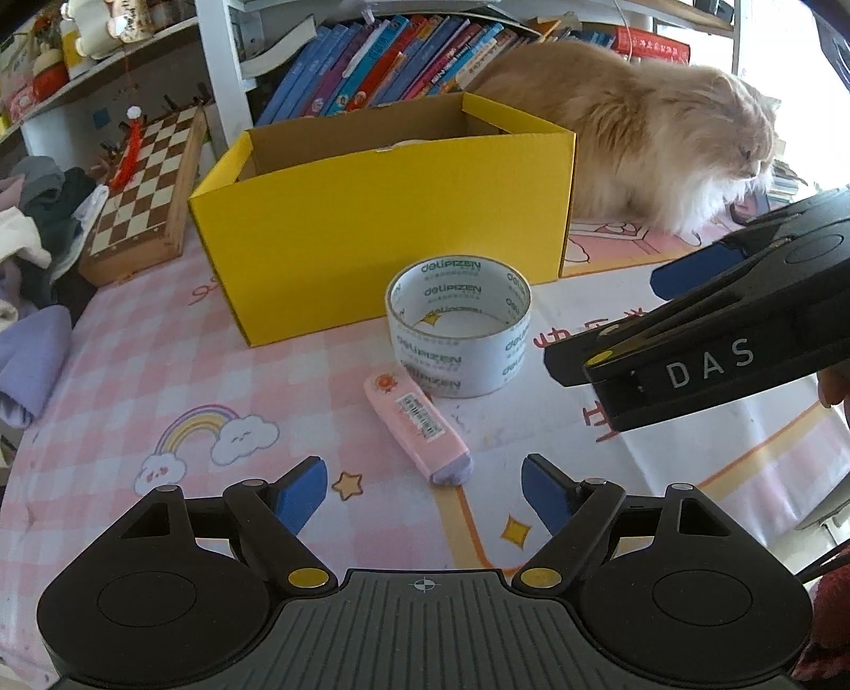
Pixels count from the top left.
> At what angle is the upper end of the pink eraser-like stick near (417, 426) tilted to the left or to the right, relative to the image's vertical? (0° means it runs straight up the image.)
38 degrees left.
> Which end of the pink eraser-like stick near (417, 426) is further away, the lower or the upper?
Upper.
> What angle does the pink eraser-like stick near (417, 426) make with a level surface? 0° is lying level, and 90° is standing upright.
6 degrees.
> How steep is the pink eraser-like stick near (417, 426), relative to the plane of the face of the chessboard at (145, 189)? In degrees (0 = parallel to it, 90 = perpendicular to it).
17 degrees.
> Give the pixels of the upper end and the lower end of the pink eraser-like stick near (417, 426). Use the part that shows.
(373, 369) and (462, 483)
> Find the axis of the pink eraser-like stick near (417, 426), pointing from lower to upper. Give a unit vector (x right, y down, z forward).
x=-0.56, y=-0.62, z=0.55
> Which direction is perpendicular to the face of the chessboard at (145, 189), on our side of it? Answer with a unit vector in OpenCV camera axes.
x=0.03, y=-0.37, z=-0.93
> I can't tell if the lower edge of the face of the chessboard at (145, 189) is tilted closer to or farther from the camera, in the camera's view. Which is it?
Closer.
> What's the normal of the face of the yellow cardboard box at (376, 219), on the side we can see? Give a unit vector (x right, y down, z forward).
x=0.24, y=0.67, z=-0.70
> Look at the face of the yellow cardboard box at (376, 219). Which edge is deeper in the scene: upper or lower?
Lower.
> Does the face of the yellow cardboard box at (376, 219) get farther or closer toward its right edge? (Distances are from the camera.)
Farther.
